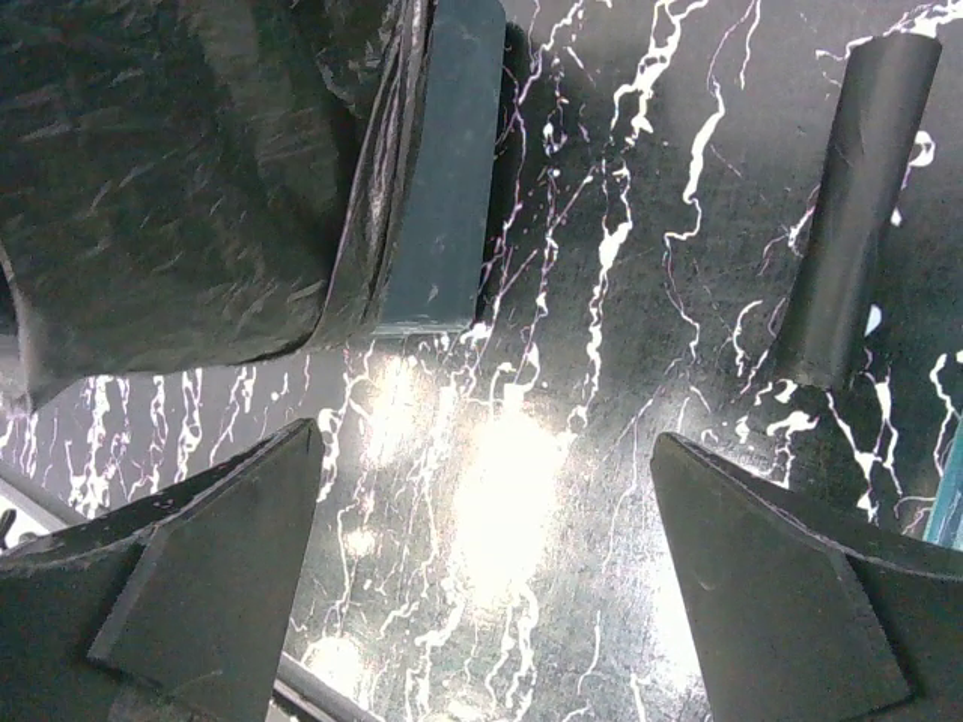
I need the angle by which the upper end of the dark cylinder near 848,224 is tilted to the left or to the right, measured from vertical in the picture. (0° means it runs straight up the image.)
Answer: 15° right.
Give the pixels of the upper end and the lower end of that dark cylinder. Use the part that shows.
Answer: 898,33 and 806,385
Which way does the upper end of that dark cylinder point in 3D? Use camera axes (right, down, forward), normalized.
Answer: [0.22, -0.97, -0.06]
